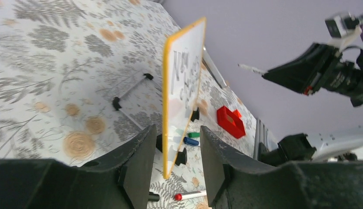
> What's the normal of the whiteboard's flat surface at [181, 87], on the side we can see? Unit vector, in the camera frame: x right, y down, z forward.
[0.97, 0.15, -0.18]
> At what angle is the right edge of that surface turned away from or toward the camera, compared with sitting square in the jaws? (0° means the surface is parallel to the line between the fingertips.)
76° away
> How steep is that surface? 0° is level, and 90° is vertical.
49°
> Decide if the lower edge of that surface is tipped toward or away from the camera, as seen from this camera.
Away
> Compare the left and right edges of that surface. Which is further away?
Right
